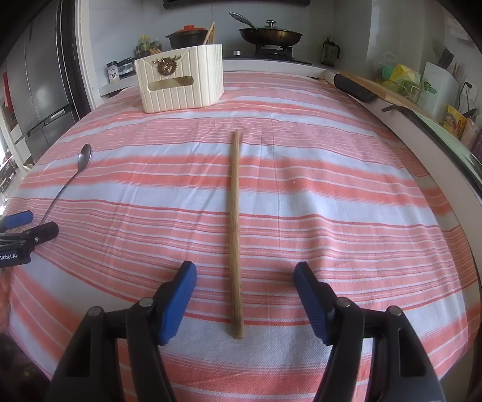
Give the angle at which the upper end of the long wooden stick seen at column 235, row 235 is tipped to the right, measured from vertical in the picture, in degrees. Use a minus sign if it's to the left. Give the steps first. Ends: upper column 235, row 130; lower column 237, row 338
Result: -1
